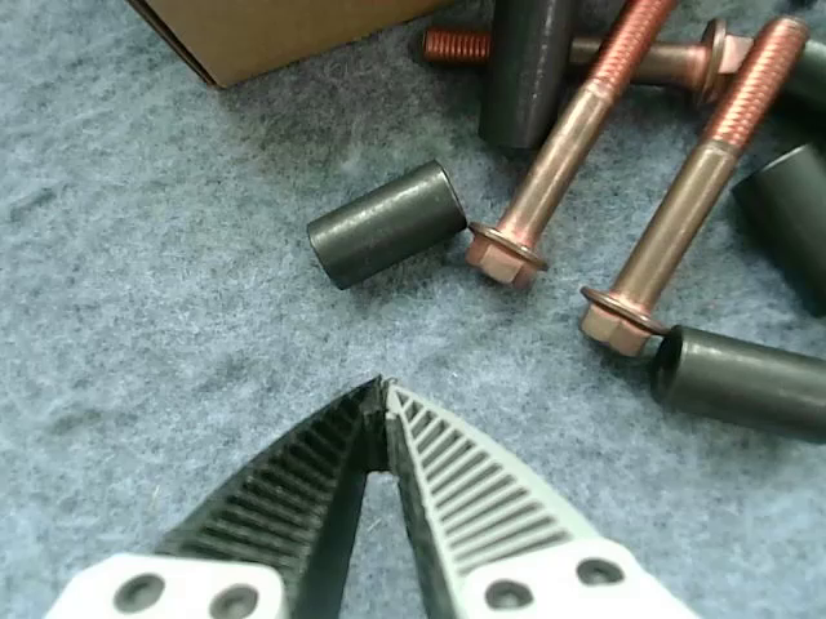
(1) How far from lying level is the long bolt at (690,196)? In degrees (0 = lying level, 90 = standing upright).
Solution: 9 deg
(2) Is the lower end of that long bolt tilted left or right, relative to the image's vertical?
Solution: left
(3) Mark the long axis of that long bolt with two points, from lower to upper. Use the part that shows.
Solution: (602,343) and (794,19)
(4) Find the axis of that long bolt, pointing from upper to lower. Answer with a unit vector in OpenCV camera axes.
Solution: x=-0.48, y=0.87, z=0.11
